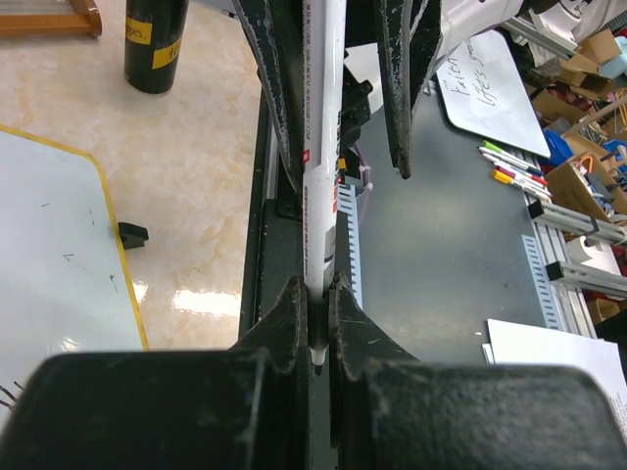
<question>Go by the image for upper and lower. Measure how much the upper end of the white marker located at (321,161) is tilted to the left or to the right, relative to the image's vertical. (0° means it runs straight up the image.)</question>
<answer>1 degree to the right</answer>
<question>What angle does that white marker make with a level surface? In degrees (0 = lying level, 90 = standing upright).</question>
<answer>46 degrees</answer>
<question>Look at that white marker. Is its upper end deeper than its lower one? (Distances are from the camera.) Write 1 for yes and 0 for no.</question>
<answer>0</answer>
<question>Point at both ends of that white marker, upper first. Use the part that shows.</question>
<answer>(323,0) and (319,303)</answer>
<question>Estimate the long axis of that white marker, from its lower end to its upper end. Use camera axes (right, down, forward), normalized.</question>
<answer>[0.01, -0.92, -0.40]</answer>
